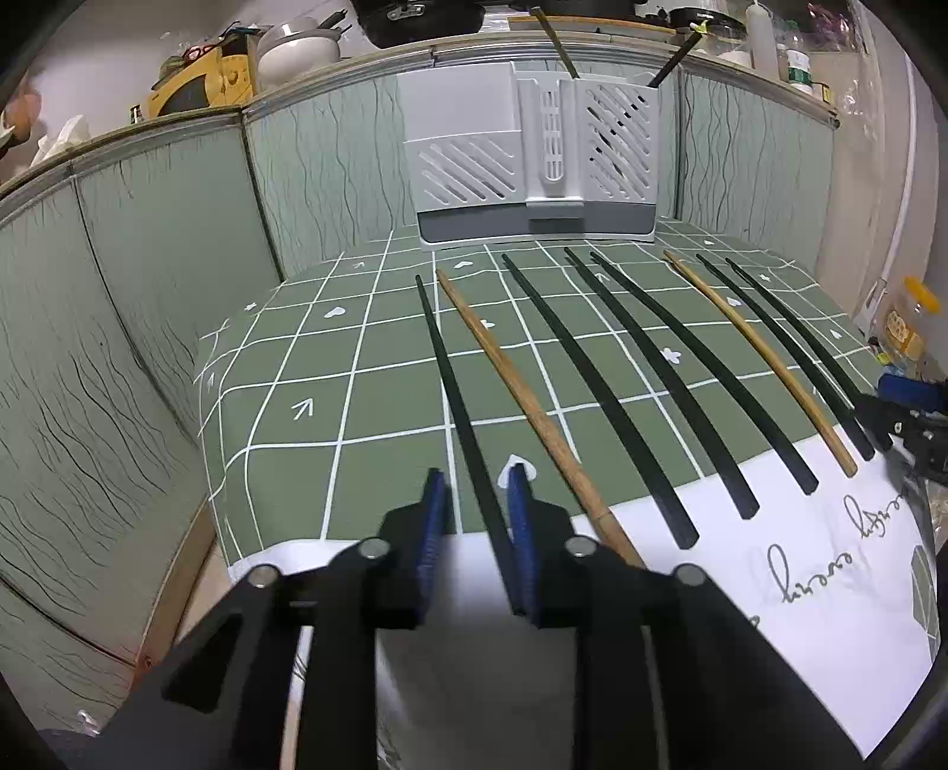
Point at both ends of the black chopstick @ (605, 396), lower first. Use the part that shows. (692, 546) and (502, 255)
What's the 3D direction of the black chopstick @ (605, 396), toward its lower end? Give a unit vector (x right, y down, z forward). [0.20, 0.64, -0.74]
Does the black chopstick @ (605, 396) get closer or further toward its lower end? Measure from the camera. Closer
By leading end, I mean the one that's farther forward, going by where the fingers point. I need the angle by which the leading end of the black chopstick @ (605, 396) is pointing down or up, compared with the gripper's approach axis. Up by 26°
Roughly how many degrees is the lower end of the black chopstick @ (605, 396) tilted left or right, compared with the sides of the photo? Right by 33°
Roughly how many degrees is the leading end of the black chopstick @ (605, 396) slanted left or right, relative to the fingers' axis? Left by 13°
